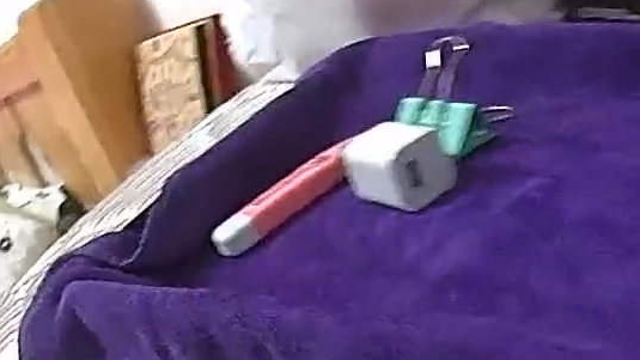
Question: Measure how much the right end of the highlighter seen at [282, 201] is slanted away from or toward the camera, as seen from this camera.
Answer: 20° away.

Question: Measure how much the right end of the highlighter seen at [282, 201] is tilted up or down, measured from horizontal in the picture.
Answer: 36° up.

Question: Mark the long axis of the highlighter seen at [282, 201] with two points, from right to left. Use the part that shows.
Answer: [349, 154] and [217, 251]

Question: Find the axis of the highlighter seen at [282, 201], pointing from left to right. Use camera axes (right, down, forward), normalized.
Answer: x=0.76, y=-0.52, z=0.39

